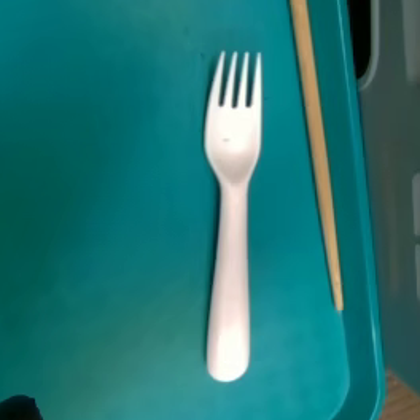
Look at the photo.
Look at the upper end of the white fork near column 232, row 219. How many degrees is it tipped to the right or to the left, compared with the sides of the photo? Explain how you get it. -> Ends: upper column 235, row 53; lower column 230, row 381
Result: right by 1 degree
